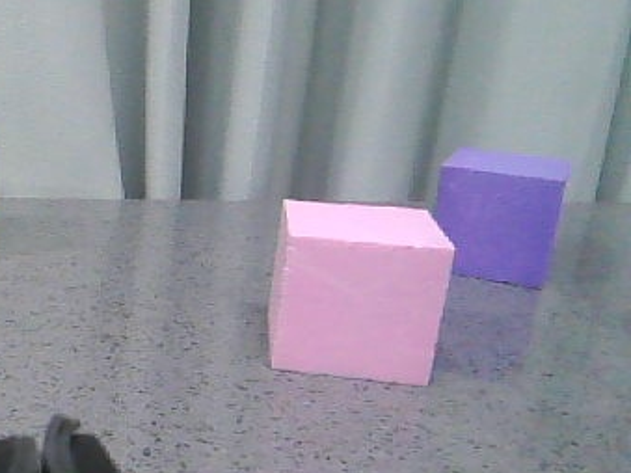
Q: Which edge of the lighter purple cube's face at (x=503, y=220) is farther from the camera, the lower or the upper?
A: the lower edge
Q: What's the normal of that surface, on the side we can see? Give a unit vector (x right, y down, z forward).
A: [-0.28, 0.24, -0.93]
